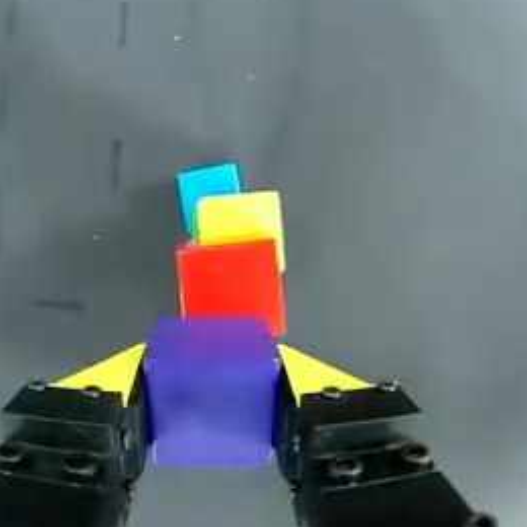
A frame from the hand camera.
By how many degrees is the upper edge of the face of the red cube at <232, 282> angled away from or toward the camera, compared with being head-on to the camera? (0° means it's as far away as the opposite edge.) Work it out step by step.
Normal (right, down, forward): [0.08, 0.14, -0.99]
Result: Toward the camera by 11°.
